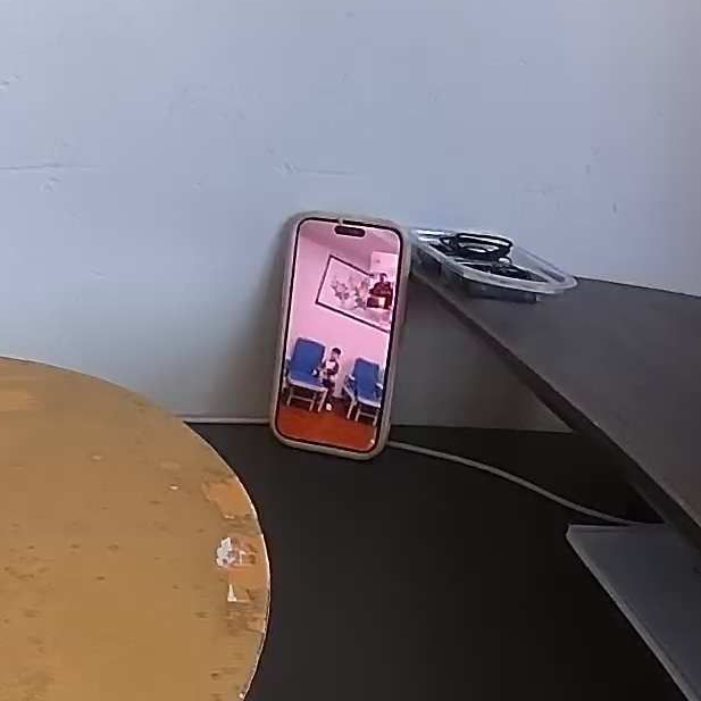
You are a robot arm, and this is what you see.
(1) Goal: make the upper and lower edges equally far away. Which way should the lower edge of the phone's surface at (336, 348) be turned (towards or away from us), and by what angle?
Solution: turn it towards us by 2 degrees
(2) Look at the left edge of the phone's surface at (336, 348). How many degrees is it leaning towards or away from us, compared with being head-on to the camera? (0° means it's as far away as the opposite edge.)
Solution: away by 8 degrees
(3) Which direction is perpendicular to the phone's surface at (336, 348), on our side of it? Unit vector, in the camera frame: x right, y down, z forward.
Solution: x=-0.12, y=0.04, z=-0.99
